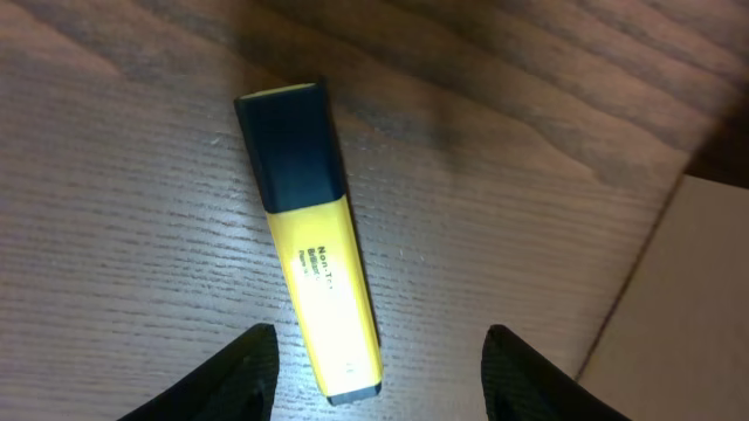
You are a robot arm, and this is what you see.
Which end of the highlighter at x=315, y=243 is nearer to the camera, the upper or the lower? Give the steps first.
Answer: Ends: upper x=273, y=89; lower x=359, y=401
Axis, lower to upper (right, down, forward): x=-0.18, y=-0.91, z=-0.38
Result: The upper end.
